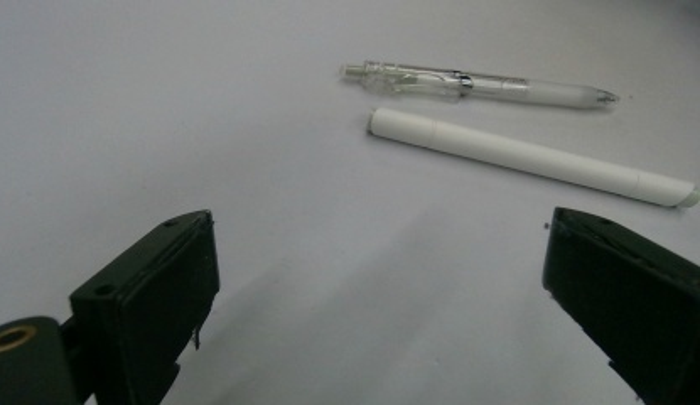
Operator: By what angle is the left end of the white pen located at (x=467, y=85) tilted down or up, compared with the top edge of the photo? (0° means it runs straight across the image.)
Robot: 5° up.
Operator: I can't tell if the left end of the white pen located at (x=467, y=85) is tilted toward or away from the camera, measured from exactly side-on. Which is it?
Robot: Toward.
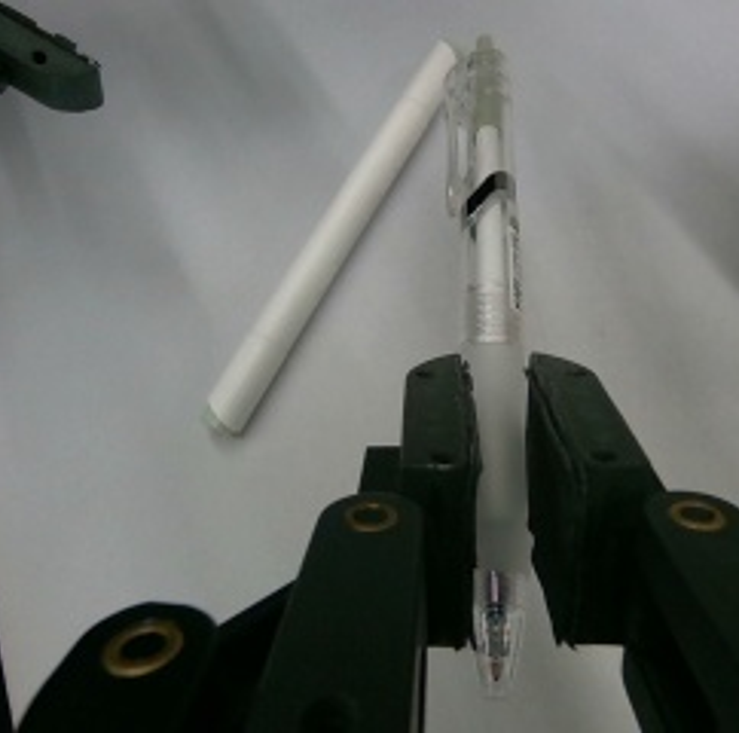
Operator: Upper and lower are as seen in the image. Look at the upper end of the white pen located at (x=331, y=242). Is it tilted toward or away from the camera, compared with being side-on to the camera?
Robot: Away.
